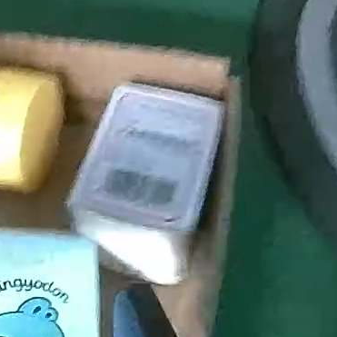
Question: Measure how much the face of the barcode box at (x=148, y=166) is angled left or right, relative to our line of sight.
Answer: 8 deg left.

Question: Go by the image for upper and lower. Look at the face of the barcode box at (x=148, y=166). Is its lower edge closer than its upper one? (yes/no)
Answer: Yes.

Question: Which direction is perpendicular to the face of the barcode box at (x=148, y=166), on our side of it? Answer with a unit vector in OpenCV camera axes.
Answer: [-0.08, -0.56, -0.83]

